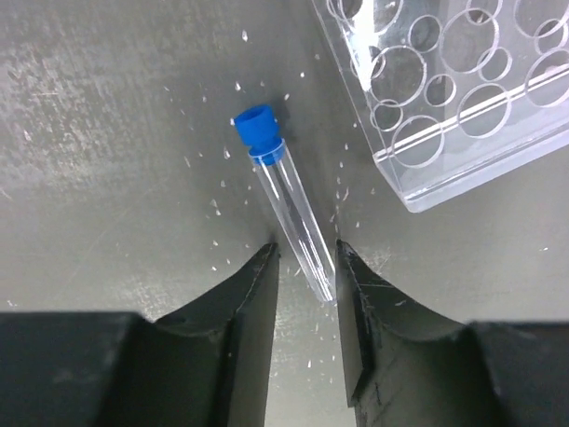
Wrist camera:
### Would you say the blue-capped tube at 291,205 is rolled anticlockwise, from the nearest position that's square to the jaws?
yes

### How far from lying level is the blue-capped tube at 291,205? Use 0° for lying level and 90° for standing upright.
5 degrees

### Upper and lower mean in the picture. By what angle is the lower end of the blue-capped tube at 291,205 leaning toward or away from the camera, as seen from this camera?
away from the camera by 37 degrees

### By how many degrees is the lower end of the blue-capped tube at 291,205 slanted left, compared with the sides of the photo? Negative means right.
-24

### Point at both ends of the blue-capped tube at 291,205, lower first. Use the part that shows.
333,300 and 248,109

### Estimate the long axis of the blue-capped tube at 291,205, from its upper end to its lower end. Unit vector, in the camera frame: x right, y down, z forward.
x=0.35, y=0.74, z=0.57

